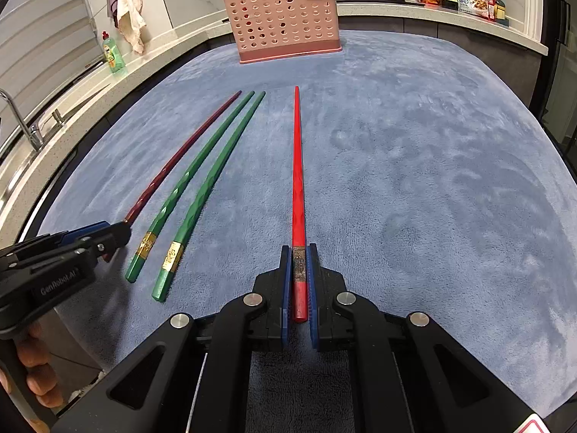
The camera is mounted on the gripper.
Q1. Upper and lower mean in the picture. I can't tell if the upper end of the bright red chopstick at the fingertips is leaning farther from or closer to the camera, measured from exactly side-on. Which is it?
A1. Farther from the camera.

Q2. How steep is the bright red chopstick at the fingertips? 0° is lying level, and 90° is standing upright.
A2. 2 deg.

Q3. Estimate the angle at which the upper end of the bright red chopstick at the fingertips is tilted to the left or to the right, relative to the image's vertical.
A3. 1 deg to the left.

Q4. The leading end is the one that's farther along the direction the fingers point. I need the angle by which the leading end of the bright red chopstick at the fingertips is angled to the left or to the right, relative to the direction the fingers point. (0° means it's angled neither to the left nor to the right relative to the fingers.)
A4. 1 deg to the left.

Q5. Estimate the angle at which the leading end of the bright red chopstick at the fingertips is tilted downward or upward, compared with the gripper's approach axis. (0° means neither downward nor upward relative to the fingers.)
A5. 33 deg upward.

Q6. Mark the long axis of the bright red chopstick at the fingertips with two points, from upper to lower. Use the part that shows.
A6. x=296, y=86 and x=300, y=322

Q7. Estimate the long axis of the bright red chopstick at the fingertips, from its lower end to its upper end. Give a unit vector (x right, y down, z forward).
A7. (0.01, -0.80, 0.61)

